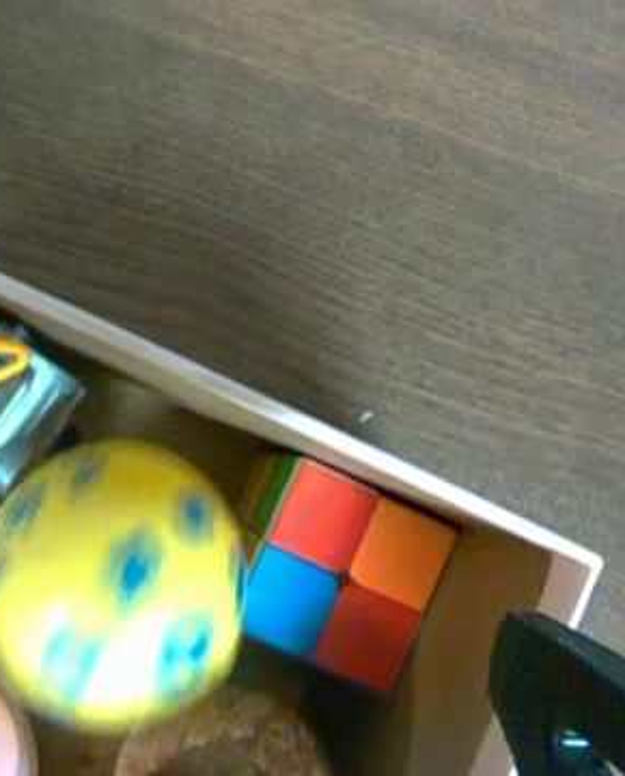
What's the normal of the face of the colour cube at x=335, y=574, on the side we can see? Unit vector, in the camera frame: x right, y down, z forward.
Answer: (0.29, -0.04, -0.96)
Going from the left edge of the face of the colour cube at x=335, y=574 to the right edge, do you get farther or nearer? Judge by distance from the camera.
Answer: farther
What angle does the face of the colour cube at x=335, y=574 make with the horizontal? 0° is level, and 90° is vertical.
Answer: 0 degrees
